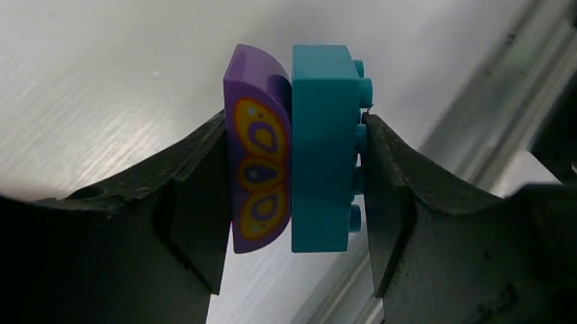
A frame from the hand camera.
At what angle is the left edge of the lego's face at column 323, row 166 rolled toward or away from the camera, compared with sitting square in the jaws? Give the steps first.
Normal (right, down, forward): (-0.03, 0.52, -0.85)
Line between the fingertips: (1.00, 0.01, -0.07)
Result: toward by 2°
